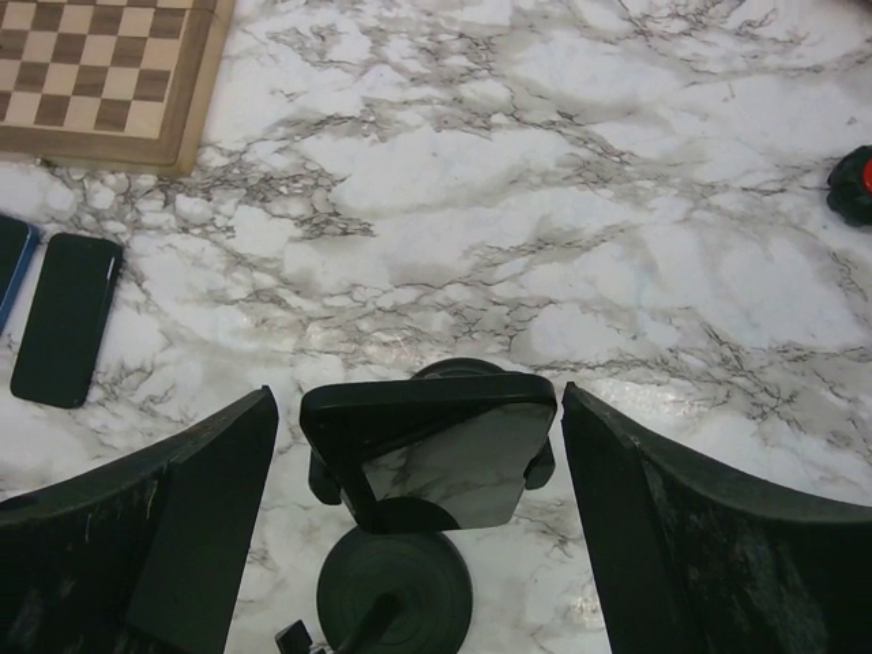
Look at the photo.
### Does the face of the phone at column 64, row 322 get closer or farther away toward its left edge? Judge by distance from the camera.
farther away

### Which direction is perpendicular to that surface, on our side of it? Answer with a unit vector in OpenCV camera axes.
x=-0.14, y=-0.14, z=-0.98

